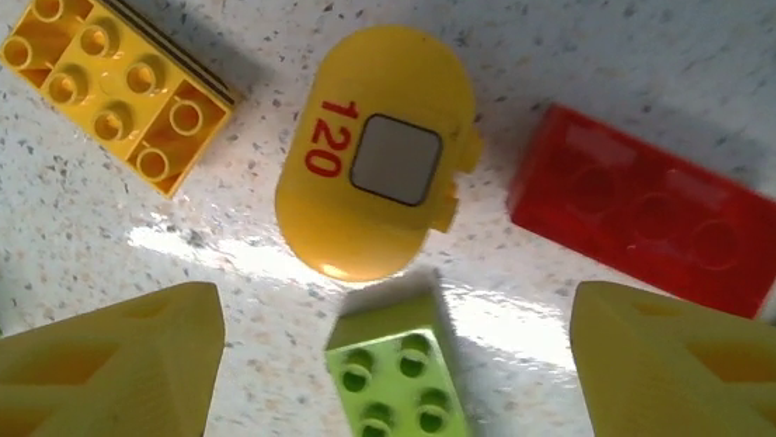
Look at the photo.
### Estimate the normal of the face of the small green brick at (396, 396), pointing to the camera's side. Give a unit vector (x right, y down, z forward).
(-0.12, 0.26, -0.96)

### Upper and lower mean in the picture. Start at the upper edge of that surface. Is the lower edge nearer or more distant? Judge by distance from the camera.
More distant

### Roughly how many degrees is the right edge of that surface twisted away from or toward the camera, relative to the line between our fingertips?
6 degrees toward

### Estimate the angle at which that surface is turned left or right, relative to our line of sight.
7 degrees left

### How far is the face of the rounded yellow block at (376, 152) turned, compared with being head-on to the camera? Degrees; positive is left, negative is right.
7

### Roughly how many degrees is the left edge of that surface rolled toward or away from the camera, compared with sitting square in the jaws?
5 degrees away

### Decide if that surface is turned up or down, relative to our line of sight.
Down

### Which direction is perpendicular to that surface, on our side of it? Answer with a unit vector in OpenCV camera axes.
(-0.10, 0.29, -0.95)

